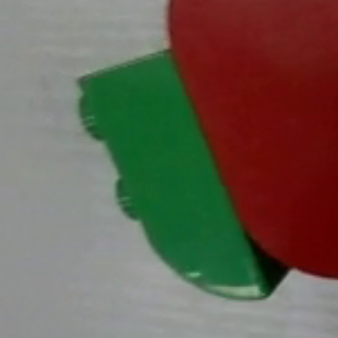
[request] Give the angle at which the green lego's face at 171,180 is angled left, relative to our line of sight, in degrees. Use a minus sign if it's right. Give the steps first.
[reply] Normal (right, down, forward): (-0.43, 0.27, -0.86)
Result: 27
